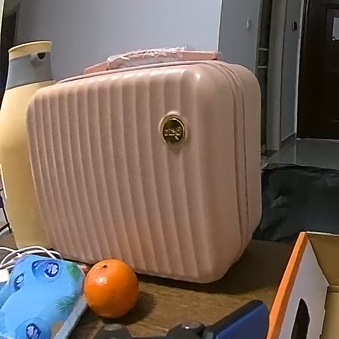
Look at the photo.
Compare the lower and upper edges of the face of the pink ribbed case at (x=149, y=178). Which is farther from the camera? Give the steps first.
Normal (right, down, forward): x=-0.51, y=0.27, z=-0.82
Result: The lower edge
